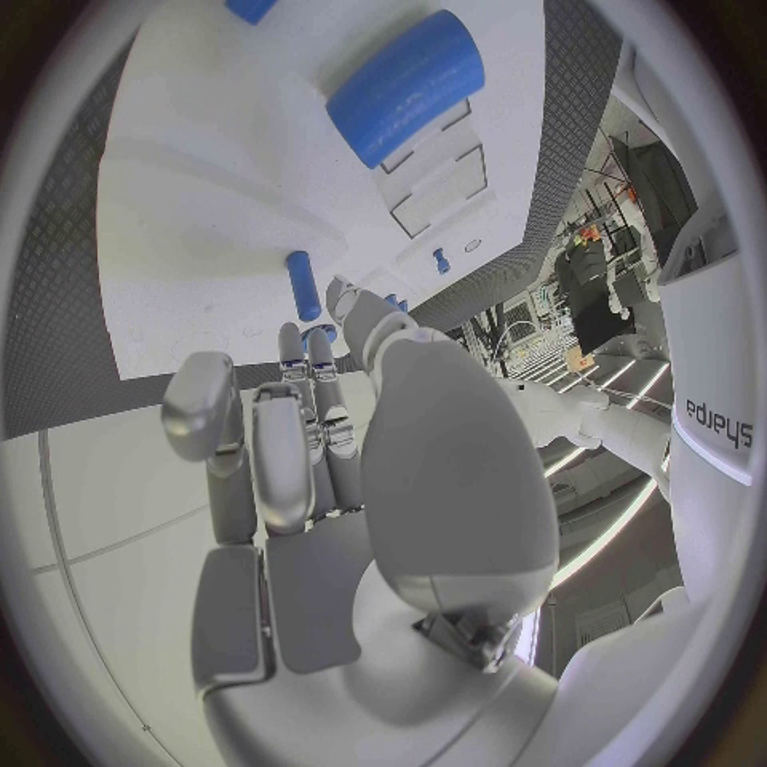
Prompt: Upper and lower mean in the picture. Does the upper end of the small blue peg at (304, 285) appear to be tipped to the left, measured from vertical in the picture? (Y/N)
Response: Y

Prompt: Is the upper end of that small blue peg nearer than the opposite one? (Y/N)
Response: N

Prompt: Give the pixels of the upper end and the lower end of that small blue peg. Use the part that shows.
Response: (295, 250) and (313, 320)

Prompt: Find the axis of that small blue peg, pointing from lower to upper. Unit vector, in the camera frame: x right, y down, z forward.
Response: [-0.38, -0.91, 0.14]

